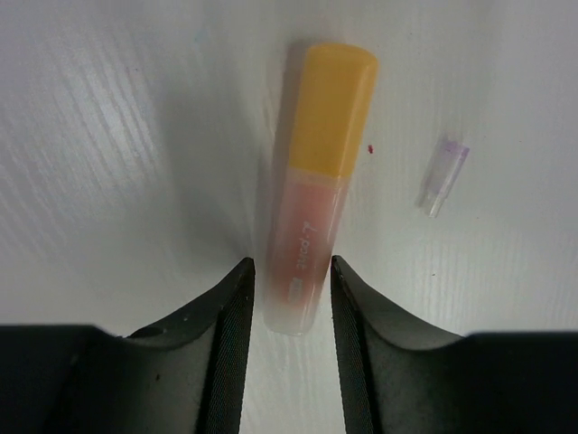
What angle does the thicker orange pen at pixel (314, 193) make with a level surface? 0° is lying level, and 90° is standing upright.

3 deg

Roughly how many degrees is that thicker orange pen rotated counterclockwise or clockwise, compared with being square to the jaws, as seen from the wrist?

13 deg CW

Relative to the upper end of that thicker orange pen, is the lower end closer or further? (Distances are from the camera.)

further

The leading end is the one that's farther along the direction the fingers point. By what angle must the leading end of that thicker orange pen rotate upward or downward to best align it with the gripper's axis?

turn it 60 deg down

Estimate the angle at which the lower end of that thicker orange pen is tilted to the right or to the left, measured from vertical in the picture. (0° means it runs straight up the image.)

12 deg left

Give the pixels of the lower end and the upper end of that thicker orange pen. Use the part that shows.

(283, 332) and (346, 44)

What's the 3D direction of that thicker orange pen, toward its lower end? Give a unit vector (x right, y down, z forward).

(-0.18, 0.92, 0.34)

